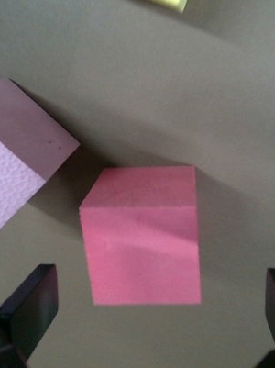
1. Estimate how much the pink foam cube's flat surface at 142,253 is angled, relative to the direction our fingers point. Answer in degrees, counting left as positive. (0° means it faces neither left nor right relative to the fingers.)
1
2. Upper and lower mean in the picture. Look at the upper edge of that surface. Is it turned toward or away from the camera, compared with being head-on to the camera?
Toward the camera
